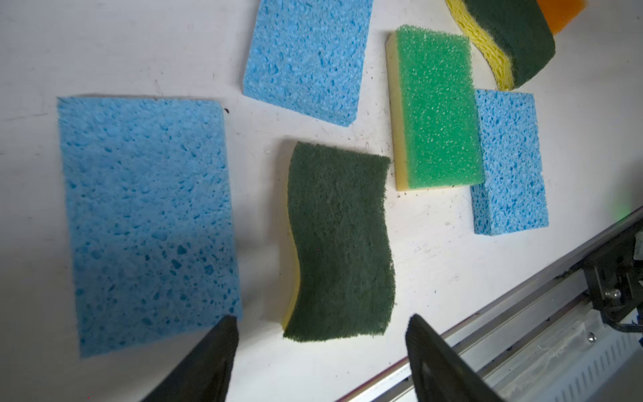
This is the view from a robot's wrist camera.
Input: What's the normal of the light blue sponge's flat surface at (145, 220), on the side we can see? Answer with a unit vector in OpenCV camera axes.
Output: x=0.31, y=-0.06, z=-0.95
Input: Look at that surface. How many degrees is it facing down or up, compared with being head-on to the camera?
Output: 0°
